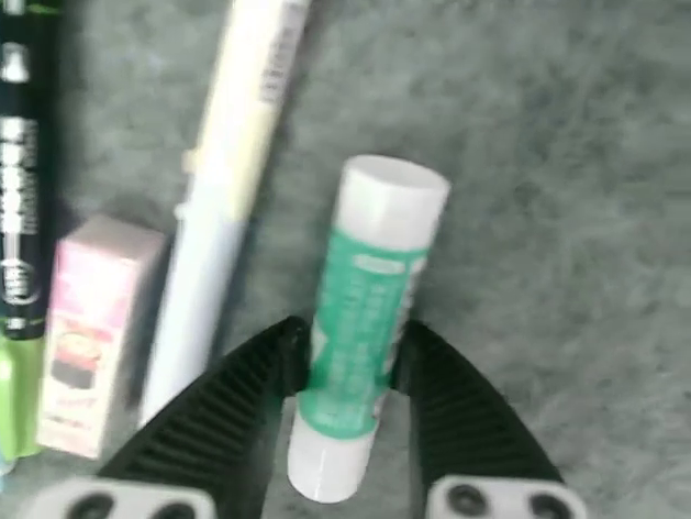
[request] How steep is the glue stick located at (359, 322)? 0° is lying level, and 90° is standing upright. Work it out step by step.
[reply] Ends: upper (399, 159); lower (315, 501)
Axis, lower to upper (right, down, forward): (0.20, -0.89, -0.41)
Up: (-0.05, 0.44, -0.90)
Result: 2°.
